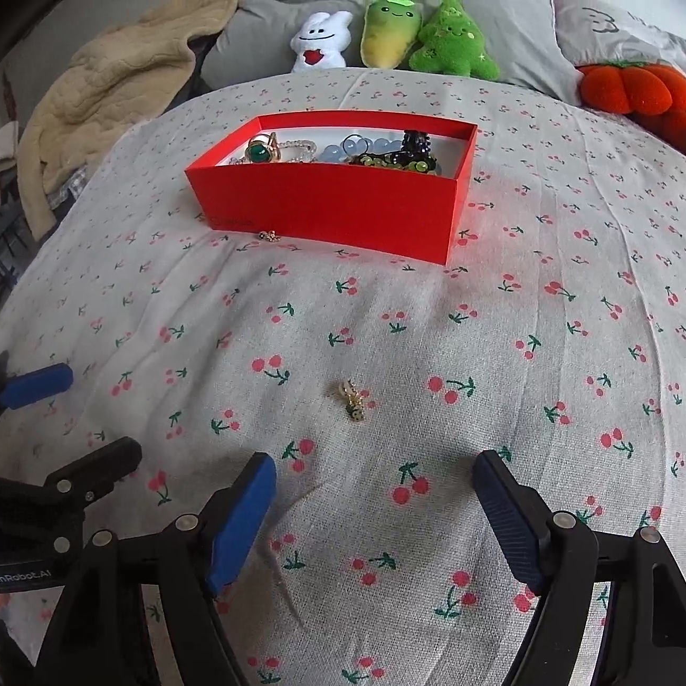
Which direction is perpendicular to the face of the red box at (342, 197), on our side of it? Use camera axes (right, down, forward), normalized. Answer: (-0.38, 0.79, -0.48)
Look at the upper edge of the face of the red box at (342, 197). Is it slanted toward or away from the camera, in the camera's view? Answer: Toward the camera.
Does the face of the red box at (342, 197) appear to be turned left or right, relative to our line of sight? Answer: Left.
